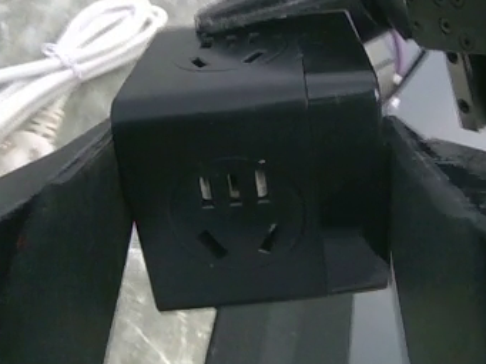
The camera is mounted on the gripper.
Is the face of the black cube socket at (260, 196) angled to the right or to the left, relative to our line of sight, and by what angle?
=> left by 2 deg
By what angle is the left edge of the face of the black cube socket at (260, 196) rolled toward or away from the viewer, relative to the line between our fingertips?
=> toward by 1 deg
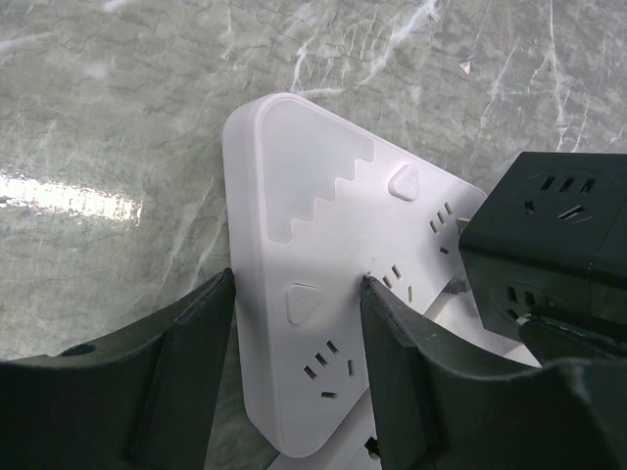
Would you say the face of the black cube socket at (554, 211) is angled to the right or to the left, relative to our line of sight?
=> left
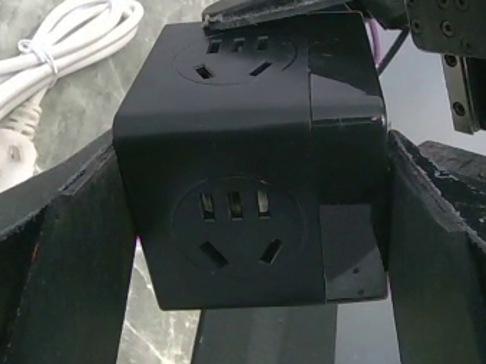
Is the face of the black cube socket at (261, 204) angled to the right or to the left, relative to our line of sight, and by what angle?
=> left by 5 deg
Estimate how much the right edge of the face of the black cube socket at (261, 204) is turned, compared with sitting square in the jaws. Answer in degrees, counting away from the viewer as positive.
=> -1
